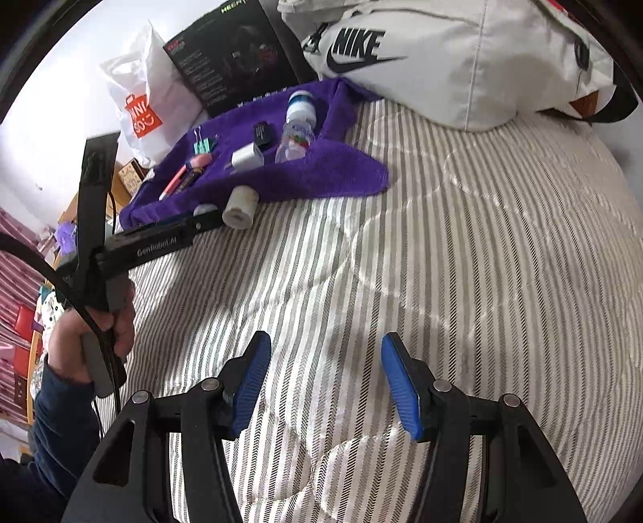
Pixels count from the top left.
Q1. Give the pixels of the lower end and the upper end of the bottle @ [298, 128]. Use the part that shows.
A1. [291, 165] and [305, 90]

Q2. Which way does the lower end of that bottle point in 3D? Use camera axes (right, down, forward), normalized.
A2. (-0.01, 0.87, -0.50)

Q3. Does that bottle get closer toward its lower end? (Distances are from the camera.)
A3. Yes.

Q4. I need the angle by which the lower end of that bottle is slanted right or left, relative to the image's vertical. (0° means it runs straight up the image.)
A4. Left by 11°.

